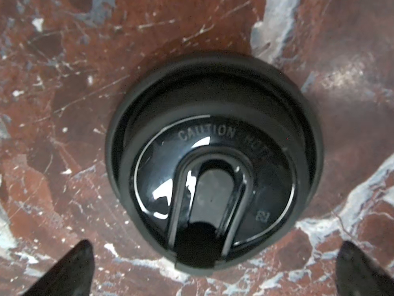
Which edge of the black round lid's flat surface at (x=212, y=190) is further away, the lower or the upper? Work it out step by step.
Normal (right, down, forward): [-0.06, 0.55, -0.83]
Result: lower
